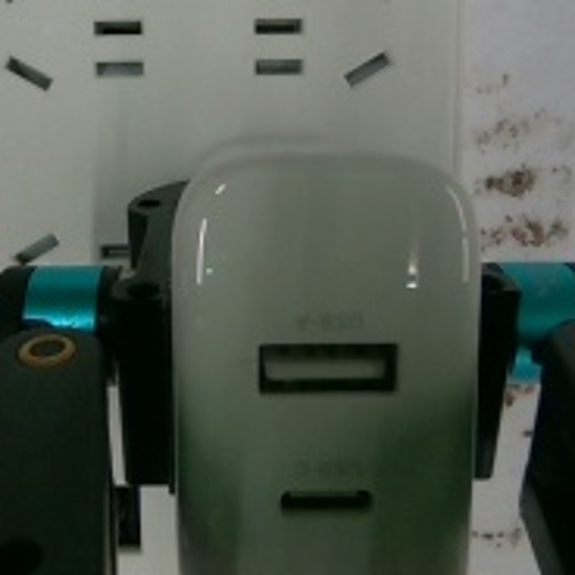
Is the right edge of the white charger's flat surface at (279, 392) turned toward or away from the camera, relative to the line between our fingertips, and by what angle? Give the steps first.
Normal (right, down, forward): (0.07, 0.14, -0.99)
Line between the fingertips: (0.99, 0.00, 0.11)
Result: Toward by 3°

